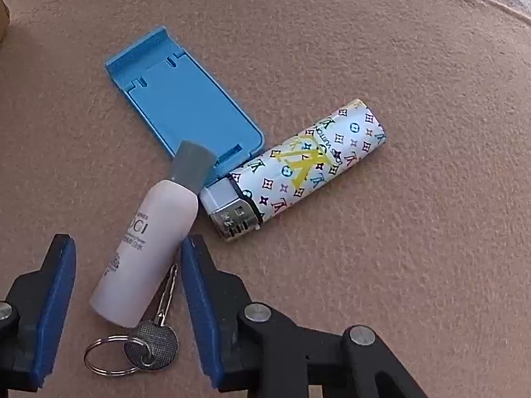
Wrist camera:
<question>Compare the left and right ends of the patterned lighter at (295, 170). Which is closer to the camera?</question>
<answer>left</answer>
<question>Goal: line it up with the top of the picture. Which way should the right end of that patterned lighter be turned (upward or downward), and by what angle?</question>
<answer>turn it 32 degrees down</answer>
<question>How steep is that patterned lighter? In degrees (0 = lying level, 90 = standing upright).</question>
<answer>1 degree</answer>
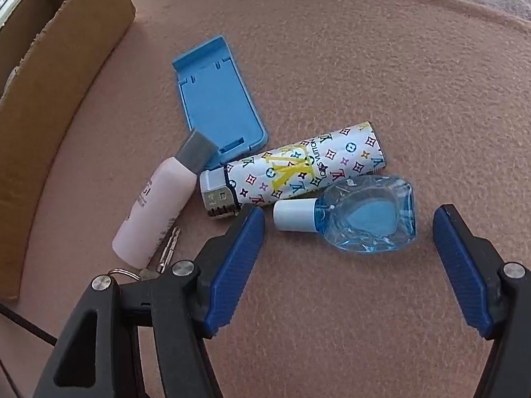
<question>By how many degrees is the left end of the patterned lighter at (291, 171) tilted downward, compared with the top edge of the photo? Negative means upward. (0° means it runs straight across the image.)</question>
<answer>18</answer>
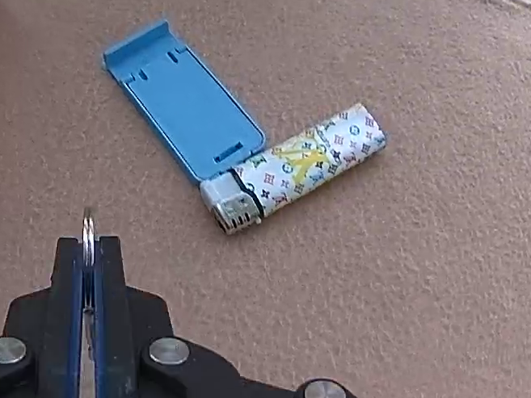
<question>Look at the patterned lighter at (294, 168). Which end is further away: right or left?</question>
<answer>right</answer>
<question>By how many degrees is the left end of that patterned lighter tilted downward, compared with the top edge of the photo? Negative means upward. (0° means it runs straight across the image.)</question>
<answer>29</answer>
